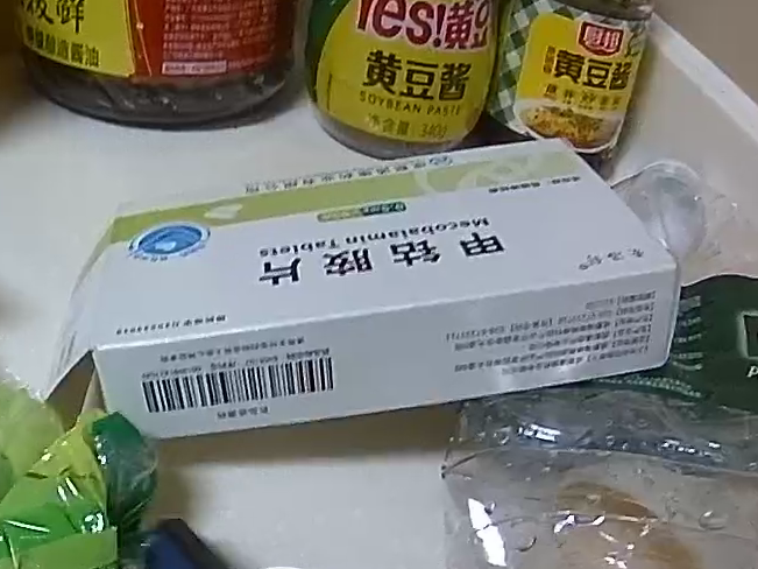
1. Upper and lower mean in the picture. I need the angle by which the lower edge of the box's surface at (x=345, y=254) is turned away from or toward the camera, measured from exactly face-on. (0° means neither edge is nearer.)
Toward by 59 degrees.
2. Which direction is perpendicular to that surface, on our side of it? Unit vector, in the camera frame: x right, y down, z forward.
(-0.06, -0.84, -0.54)
